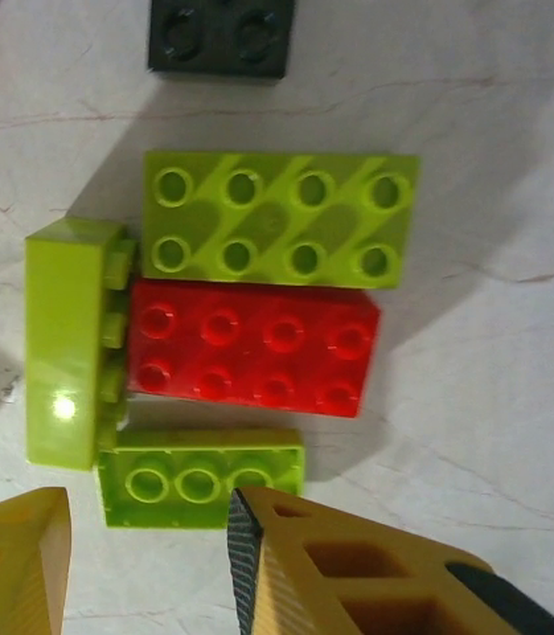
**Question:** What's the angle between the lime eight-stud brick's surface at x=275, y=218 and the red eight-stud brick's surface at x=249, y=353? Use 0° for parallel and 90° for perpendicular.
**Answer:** 0°

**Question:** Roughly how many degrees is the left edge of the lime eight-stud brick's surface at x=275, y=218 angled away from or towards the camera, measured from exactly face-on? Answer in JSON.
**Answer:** {"direction": "towards", "degrees": 6}

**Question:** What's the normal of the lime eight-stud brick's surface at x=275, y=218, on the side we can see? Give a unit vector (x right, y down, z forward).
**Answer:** [0.10, 0.27, -0.96]

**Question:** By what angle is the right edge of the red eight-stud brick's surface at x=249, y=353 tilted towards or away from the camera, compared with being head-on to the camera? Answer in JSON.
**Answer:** {"direction": "away", "degrees": 3}

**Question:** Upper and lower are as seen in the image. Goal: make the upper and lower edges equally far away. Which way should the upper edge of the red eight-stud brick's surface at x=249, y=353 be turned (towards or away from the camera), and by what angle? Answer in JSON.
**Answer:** {"turn": "away", "degrees": 19}

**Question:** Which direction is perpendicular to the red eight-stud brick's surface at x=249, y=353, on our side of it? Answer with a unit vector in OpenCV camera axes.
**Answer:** [0.10, 0.27, -0.96]

